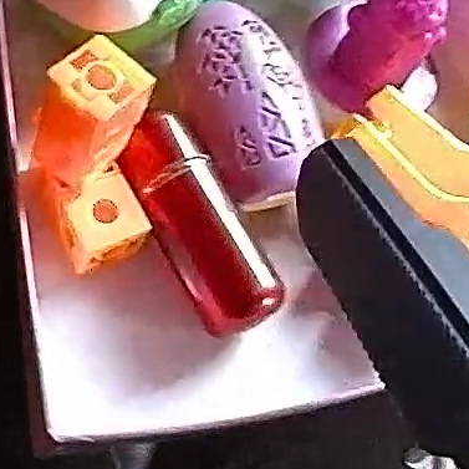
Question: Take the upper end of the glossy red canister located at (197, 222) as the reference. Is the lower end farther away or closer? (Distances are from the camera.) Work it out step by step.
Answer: Ends: lower (253, 325); upper (140, 118)
Axis, upper to lower (right, down, forward): [0.49, 0.86, -0.16]
Result: closer

